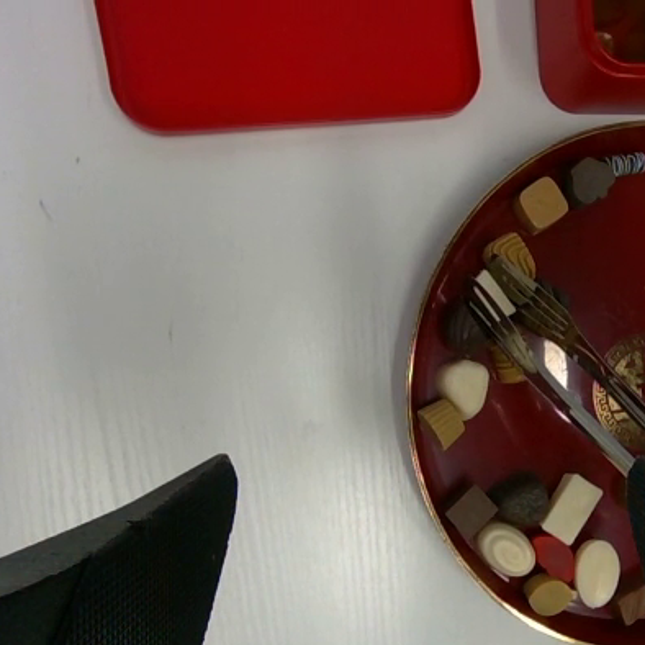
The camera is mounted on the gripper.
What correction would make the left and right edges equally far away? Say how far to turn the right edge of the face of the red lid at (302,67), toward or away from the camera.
turn it 2° toward the camera
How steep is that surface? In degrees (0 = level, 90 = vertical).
1°
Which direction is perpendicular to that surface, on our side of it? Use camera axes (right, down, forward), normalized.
x=0.04, y=-0.06, z=-1.00
